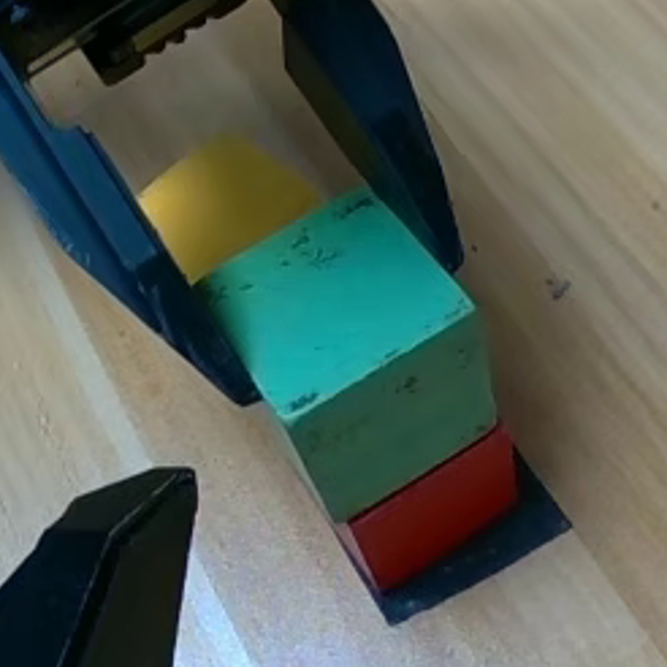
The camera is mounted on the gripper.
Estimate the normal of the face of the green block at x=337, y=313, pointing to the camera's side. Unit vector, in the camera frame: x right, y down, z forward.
[-0.20, -0.60, -0.77]
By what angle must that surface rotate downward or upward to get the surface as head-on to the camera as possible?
Turn it down by 39°
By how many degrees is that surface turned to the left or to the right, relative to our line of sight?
Left by 15°
